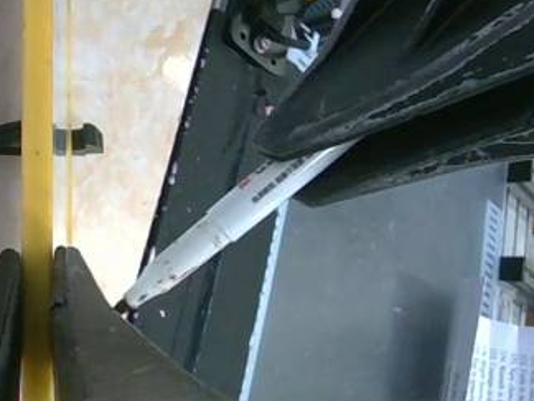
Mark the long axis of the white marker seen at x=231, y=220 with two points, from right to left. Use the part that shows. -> x=343, y=133 and x=124, y=301
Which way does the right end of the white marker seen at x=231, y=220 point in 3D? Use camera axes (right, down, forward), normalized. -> (0.78, -0.62, 0.04)
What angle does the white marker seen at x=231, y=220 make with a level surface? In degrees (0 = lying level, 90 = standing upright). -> 41°
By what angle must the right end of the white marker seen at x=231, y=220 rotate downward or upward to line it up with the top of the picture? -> turn it 37° down
